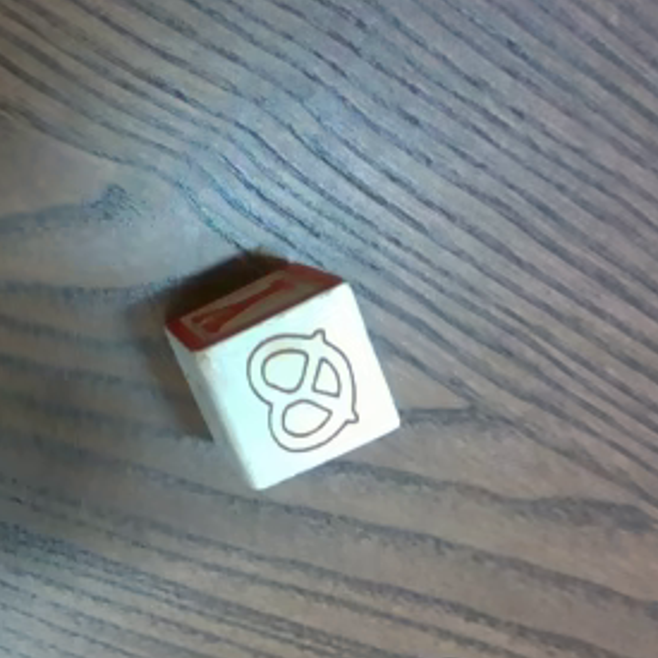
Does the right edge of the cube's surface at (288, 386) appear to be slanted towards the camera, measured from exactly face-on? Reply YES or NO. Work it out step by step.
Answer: Normal (right, down, forward): (0.37, 0.19, -0.91)
Result: NO
